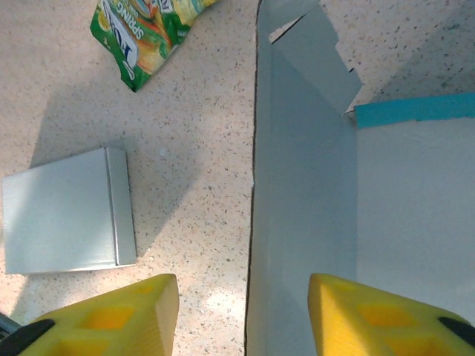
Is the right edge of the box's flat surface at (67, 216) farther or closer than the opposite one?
Closer.
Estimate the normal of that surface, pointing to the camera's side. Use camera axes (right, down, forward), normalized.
x=-0.39, y=-0.05, z=-0.92
